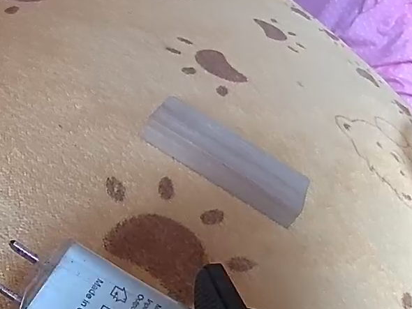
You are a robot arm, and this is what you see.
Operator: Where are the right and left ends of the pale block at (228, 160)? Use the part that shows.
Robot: (301, 210) and (152, 110)
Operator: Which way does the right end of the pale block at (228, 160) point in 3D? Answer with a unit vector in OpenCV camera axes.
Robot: [0.83, 0.55, -0.06]
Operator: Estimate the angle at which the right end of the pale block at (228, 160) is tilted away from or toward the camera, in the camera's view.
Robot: 1 degree toward
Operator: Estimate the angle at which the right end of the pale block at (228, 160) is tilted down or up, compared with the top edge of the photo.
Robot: 34 degrees down
